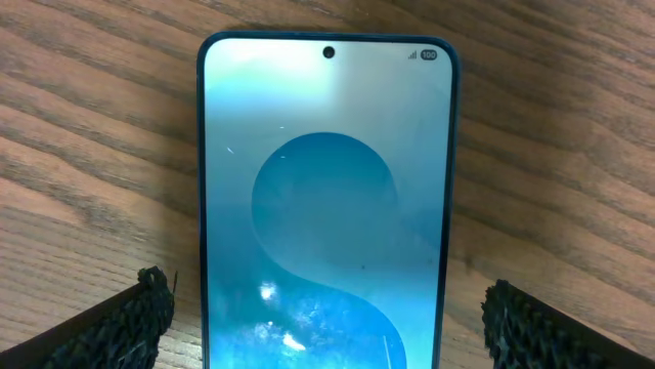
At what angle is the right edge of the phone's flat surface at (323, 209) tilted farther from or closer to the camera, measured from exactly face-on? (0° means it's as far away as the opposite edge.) 0 degrees
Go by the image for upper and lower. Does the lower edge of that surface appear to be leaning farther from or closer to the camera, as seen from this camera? farther
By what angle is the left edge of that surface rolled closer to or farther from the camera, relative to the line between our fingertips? closer by 1 degree
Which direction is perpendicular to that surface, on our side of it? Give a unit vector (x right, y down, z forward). x=0.00, y=0.13, z=-0.99
